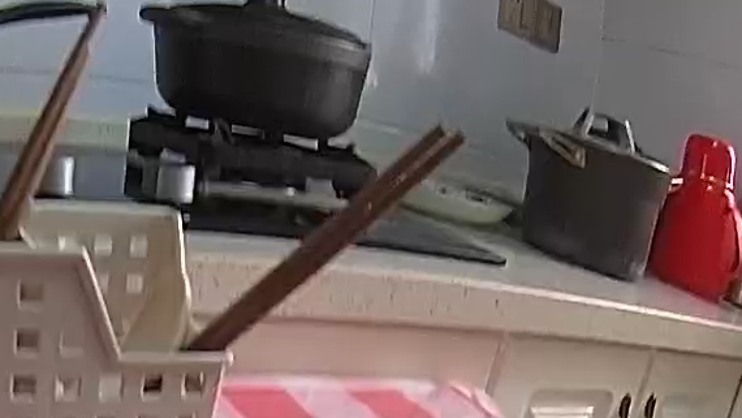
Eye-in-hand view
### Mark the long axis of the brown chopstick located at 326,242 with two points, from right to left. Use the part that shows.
456,128 and 193,357

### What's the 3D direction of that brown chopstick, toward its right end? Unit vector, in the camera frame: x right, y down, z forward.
(0.75, -0.64, -0.17)

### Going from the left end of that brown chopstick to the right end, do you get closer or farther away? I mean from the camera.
Closer.

